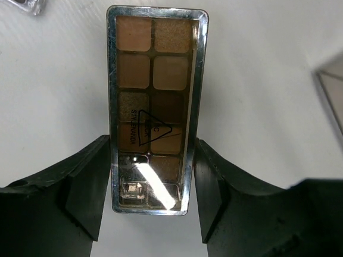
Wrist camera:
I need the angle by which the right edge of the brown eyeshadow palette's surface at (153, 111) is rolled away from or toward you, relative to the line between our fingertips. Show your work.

Normal (right, down, forward): x=0.04, y=0.38, z=-0.93
Line between the fingertips: x=1.00, y=0.01, z=0.04
Result: 0 degrees

